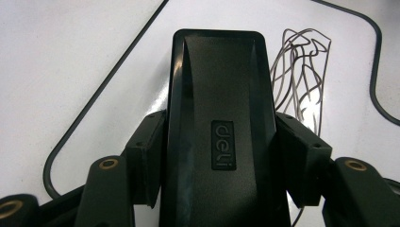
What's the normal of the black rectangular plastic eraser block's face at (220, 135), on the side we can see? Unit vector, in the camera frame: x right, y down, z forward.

(0.03, -0.36, -0.93)

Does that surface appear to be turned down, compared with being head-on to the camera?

no

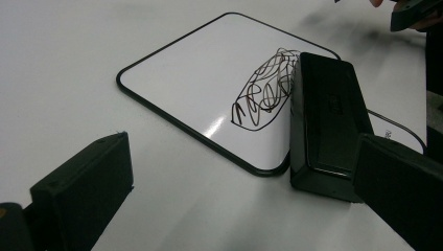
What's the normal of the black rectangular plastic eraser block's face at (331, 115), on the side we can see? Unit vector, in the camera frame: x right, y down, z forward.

(0.14, -0.63, -0.76)

